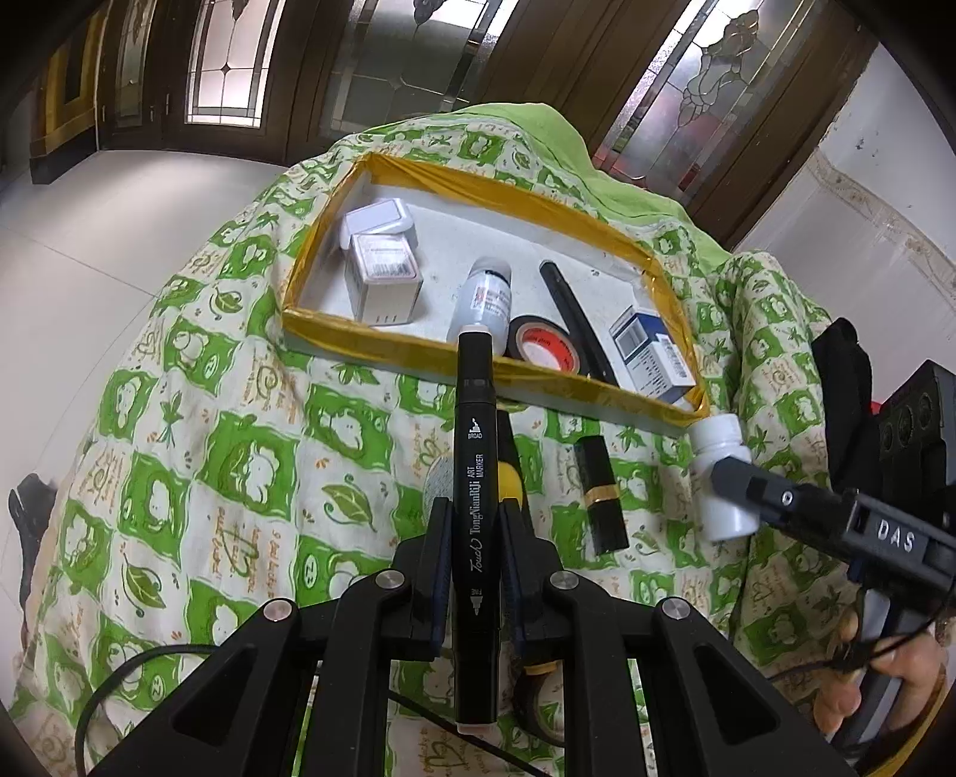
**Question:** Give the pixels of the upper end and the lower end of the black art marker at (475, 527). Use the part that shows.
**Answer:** (474, 327) and (476, 724)

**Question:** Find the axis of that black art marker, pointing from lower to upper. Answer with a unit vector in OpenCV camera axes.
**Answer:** (-0.01, -0.87, 0.49)

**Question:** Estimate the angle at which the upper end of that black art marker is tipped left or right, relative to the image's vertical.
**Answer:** 0 deg

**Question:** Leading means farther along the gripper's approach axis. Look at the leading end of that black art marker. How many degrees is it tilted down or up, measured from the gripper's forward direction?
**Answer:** 49 deg up

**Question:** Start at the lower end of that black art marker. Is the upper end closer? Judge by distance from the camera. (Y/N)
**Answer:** N

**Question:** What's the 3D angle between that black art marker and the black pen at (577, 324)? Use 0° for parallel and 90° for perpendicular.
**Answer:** 13 deg

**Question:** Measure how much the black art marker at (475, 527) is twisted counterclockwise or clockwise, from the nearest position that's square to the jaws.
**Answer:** 0 deg

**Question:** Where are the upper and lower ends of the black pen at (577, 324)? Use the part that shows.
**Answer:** (545, 261) and (607, 390)

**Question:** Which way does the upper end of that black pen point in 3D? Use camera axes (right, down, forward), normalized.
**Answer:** (-0.23, -0.85, 0.47)

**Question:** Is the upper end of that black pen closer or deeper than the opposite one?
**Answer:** deeper

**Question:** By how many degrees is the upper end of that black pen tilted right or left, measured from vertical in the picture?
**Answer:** 26 deg left

